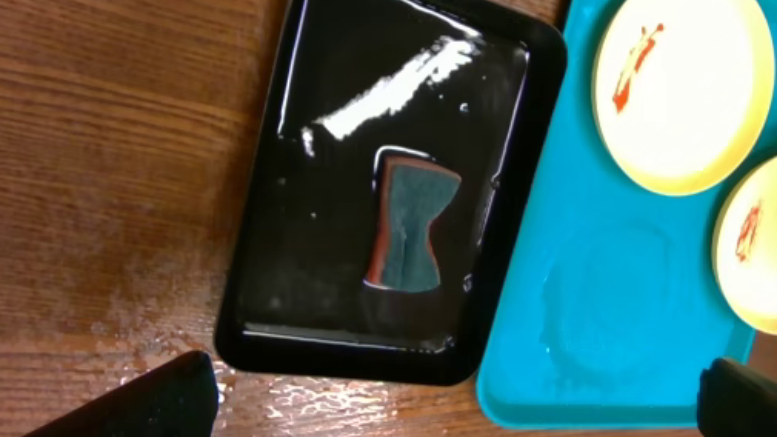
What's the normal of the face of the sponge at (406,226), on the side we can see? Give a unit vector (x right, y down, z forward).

[0.21, 0.22, -0.95]

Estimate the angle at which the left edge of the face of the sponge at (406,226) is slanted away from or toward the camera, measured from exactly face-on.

toward by 15 degrees

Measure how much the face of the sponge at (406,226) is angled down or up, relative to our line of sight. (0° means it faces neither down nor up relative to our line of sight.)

down by 14 degrees

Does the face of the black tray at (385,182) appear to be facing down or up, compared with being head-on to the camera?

down

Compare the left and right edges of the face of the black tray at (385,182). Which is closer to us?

left

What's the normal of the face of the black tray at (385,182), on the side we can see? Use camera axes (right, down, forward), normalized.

[0.21, 0.23, -0.95]

